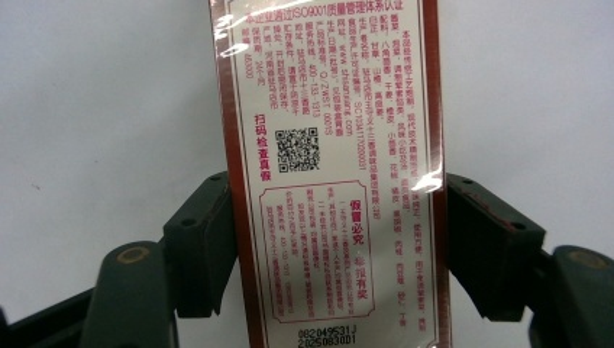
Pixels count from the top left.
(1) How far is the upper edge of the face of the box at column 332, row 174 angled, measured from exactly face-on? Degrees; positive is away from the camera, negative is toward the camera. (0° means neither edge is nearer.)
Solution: -7
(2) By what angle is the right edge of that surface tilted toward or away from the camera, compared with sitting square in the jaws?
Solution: 1° toward the camera.
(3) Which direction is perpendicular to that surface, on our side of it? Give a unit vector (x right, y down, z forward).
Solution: x=-0.02, y=0.11, z=-0.99
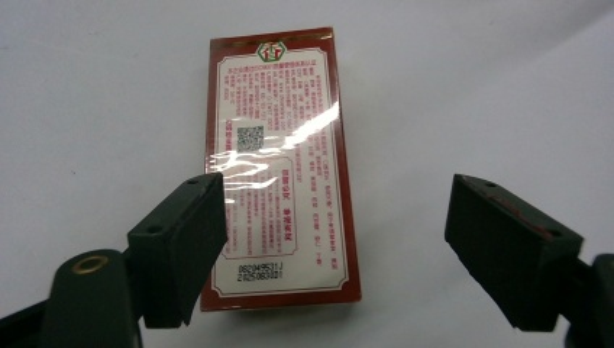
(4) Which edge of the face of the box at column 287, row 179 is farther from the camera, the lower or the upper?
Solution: The upper edge.
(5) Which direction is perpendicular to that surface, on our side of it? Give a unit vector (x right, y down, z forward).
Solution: x=-0.07, y=-0.30, z=-0.95
